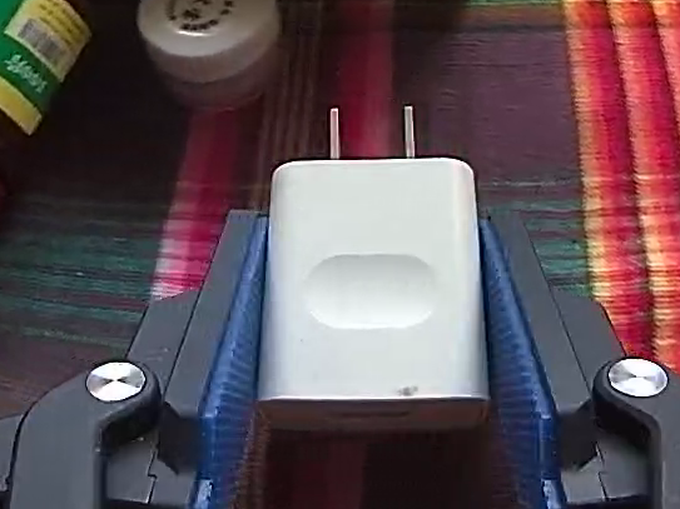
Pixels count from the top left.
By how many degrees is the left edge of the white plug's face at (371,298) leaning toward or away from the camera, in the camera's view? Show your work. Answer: Normal (right, down, forward): x=-0.09, y=-0.38, z=-0.92
Result: 3° away from the camera
